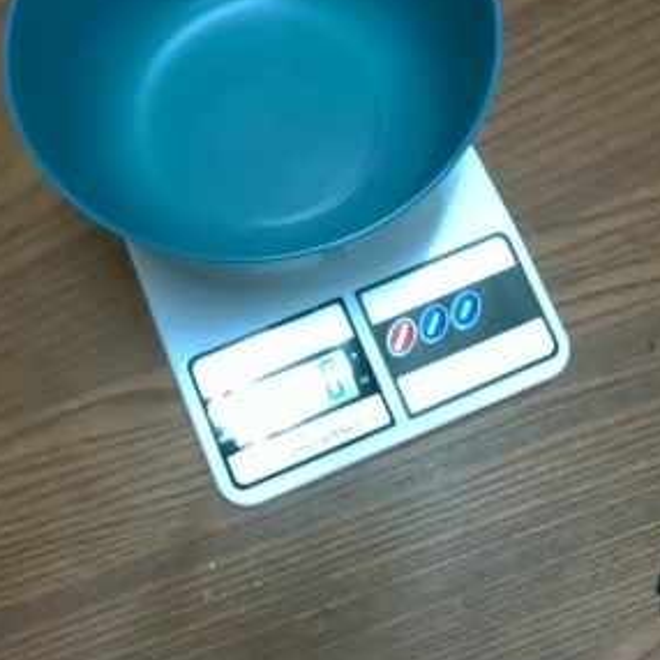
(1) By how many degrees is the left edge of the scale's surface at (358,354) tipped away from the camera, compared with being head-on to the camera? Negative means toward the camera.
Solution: -4
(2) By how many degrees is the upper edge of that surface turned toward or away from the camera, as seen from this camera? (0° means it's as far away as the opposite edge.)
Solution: 6° away from the camera
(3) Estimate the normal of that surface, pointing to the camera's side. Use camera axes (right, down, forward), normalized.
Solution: [0.03, -0.13, -0.99]
